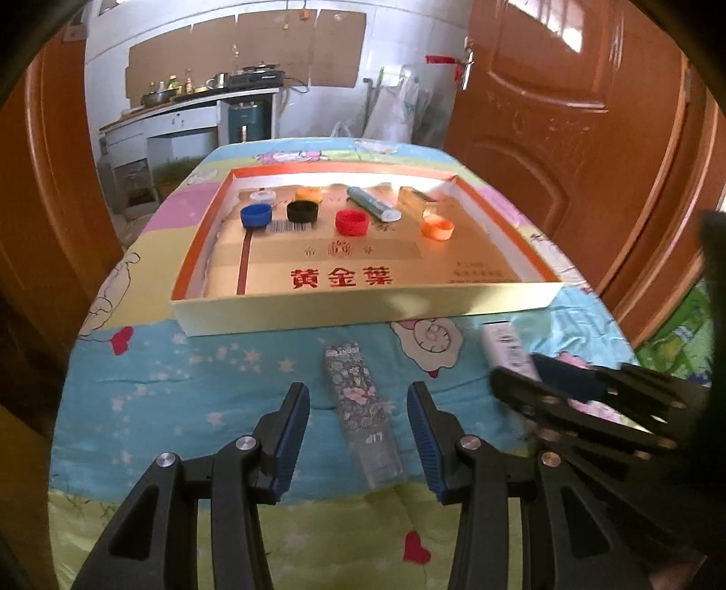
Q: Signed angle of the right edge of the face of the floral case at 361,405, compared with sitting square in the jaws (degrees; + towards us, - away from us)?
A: -5
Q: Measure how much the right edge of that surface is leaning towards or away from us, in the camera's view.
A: 6° away from us
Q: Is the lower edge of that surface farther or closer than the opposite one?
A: closer
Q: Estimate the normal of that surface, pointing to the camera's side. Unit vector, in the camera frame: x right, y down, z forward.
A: (0.10, -0.70, -0.71)
